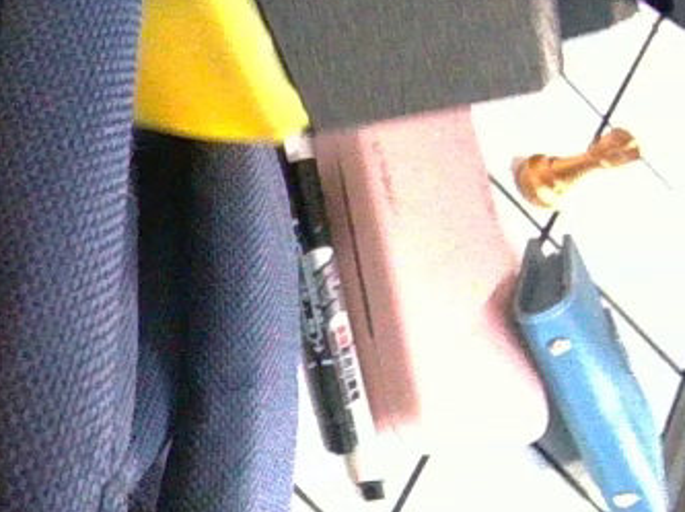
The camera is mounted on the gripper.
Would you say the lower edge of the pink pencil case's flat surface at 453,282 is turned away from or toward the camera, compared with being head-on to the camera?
toward the camera
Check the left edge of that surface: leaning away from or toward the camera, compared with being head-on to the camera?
toward the camera
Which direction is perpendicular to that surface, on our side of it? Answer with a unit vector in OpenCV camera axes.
x=0.60, y=-0.33, z=-0.72
